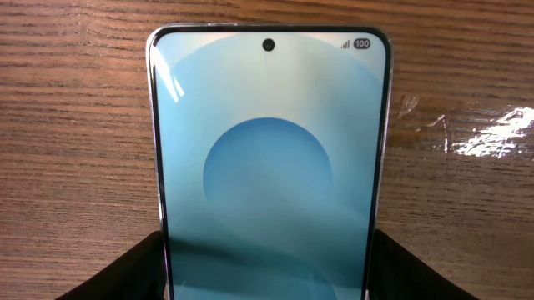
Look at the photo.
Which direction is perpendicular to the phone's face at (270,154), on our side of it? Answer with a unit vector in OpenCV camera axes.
(0.02, 0.28, -0.96)

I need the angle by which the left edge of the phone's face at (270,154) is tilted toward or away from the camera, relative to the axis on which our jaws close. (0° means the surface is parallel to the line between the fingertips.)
1° toward the camera

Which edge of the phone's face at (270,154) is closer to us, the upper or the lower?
the upper edge

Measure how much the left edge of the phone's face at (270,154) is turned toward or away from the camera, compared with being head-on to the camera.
2° toward the camera

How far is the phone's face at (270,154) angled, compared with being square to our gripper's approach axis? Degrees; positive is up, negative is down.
10

